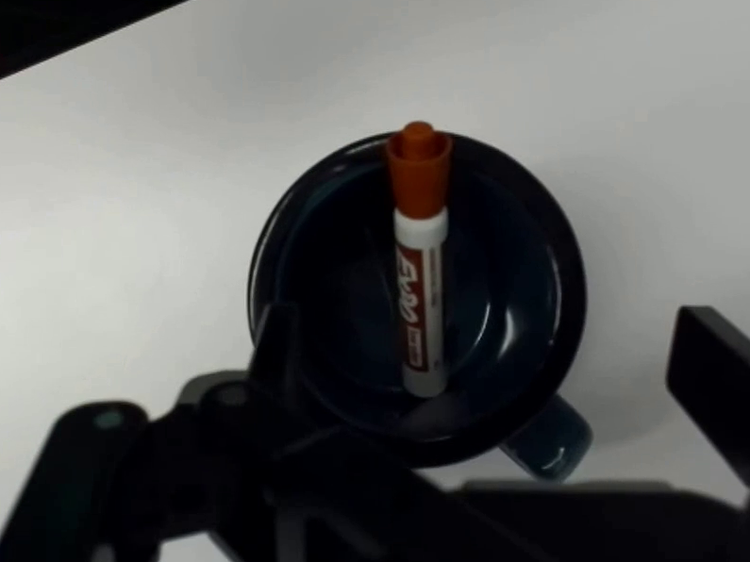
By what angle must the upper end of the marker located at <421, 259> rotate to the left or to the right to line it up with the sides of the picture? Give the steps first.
Ends: upper <421, 121>; lower <420, 397>
Result: 0 deg.
